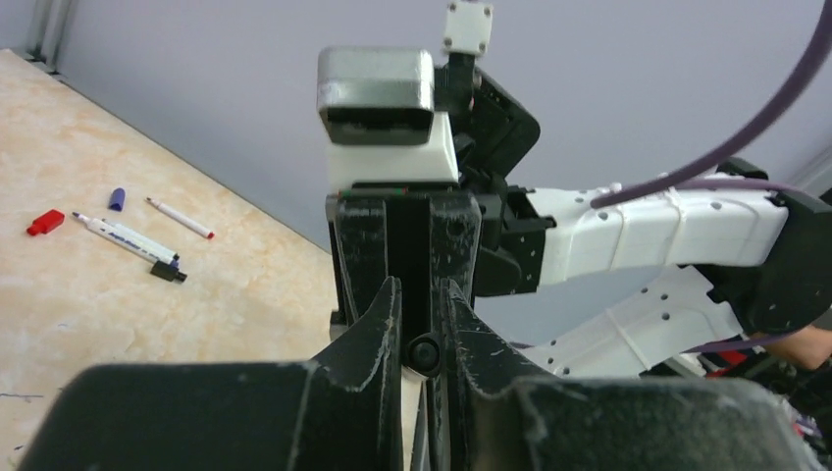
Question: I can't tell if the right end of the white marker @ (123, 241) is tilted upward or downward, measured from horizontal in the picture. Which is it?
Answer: Downward.

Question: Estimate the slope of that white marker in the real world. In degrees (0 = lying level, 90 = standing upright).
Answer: 2 deg.

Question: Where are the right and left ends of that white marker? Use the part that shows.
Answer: (167, 266) and (73, 213)

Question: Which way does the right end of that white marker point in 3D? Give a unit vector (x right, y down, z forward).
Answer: x=0.80, y=0.55, z=0.25

